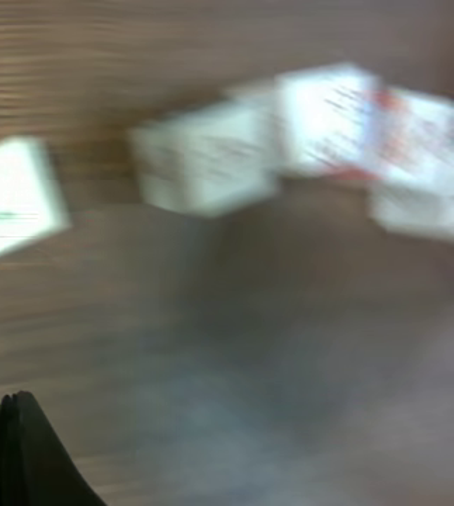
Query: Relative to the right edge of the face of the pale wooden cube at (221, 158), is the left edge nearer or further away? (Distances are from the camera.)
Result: Nearer
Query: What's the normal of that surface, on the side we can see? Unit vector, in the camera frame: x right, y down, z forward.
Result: [0.59, 0.20, -0.78]
